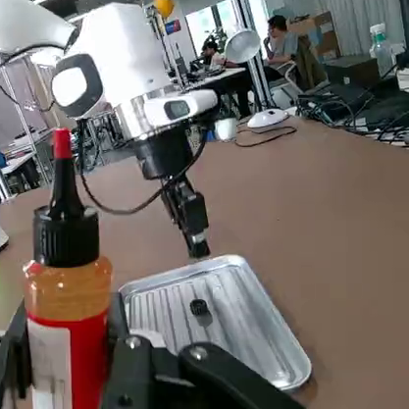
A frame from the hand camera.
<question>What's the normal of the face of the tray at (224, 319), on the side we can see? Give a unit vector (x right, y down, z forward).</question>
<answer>[-0.27, -0.89, -0.35]</answer>
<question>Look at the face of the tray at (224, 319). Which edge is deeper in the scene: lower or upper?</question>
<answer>Upper</answer>
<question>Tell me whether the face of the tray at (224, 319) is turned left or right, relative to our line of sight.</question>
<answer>Left</answer>
